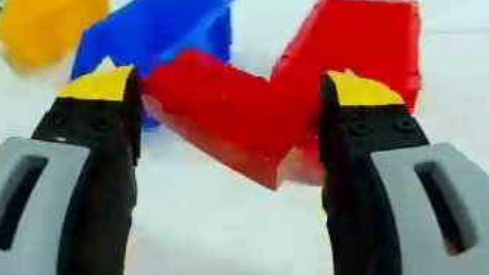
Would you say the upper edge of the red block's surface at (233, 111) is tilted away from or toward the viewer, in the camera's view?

Away from the viewer.

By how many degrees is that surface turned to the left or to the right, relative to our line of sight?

3° to the left.

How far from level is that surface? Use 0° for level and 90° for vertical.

5°.

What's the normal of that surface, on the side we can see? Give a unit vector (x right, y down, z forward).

[-0.02, -0.56, -0.83]

